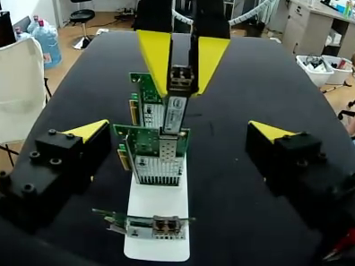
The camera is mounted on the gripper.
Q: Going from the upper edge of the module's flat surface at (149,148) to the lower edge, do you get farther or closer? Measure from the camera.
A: farther
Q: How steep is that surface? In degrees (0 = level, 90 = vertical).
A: 83°
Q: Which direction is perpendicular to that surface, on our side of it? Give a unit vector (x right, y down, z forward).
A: (0.01, 0.74, -0.67)
